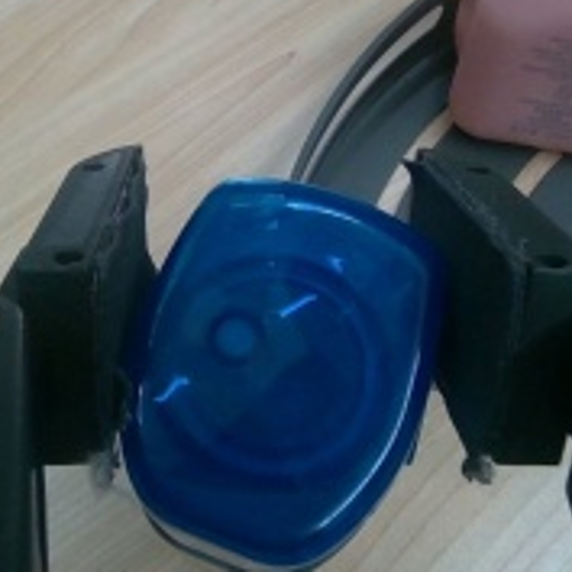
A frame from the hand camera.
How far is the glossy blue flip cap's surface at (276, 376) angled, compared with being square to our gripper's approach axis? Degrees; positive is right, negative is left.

-8

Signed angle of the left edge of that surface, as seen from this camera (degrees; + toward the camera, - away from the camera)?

-1

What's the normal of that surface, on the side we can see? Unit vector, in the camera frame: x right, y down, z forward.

[-0.01, -0.22, -0.98]

